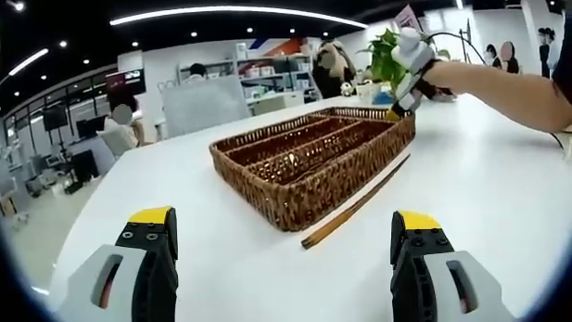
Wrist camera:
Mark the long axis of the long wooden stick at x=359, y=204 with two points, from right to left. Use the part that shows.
x=410, y=154 and x=302, y=246
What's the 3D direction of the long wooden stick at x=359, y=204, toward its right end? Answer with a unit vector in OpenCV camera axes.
(0.80, -0.32, 0.50)
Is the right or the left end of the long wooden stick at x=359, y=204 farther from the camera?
right
